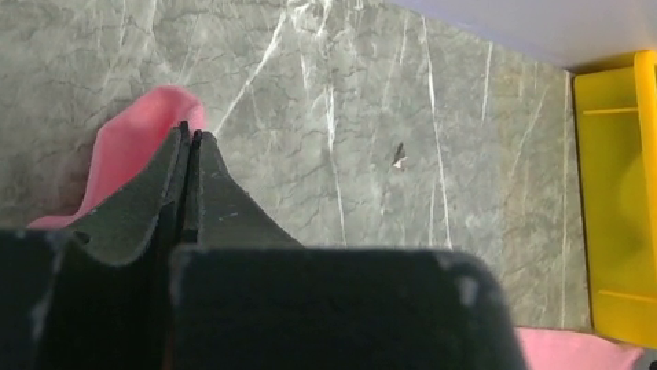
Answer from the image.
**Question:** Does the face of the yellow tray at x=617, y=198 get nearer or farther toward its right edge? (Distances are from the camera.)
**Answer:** Nearer

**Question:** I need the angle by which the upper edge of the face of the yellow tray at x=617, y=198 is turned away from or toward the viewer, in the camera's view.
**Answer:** 0 degrees

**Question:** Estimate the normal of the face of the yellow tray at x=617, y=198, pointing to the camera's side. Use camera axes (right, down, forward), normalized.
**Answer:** x=-0.81, y=-0.02, z=-0.59

